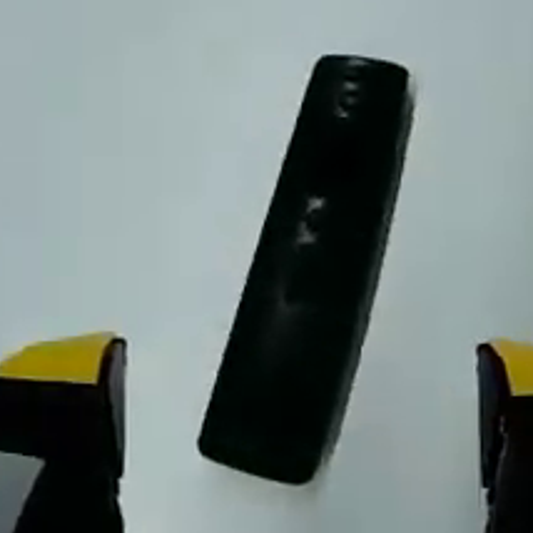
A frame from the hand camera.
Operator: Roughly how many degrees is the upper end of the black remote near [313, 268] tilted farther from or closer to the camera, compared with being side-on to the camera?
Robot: 12 degrees farther.
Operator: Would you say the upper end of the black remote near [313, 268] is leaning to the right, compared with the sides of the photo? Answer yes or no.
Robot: Yes.
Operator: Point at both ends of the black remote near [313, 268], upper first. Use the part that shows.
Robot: [368, 57] and [253, 474]
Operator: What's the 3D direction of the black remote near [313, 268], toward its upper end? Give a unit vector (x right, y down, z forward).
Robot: (0.28, -0.95, 0.15)
